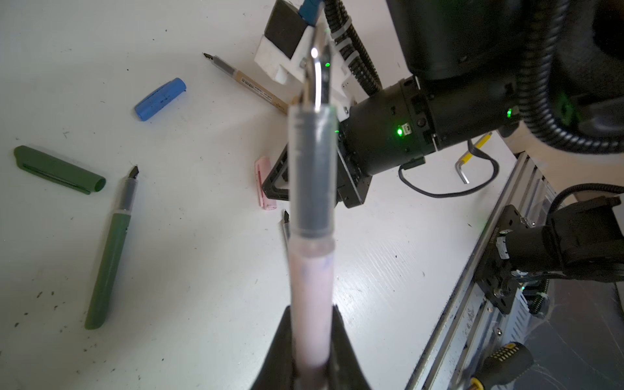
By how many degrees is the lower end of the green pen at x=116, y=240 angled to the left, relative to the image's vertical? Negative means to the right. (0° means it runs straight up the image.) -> 15
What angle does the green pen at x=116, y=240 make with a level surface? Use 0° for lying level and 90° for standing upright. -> 0°.
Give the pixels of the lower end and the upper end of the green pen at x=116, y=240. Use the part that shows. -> x=92, y=329 and x=136, y=166
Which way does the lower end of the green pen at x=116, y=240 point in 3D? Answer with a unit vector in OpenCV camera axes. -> (0.02, 0.94, -0.34)
